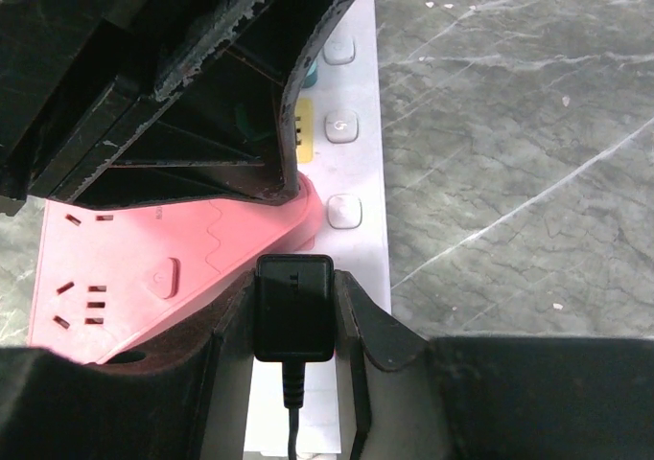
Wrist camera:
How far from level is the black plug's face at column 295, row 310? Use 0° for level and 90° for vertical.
9 degrees

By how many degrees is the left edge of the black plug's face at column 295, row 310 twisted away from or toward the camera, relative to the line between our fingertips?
1 degree toward the camera

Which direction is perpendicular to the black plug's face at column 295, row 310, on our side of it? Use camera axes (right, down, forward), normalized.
[0.05, -0.22, -0.97]

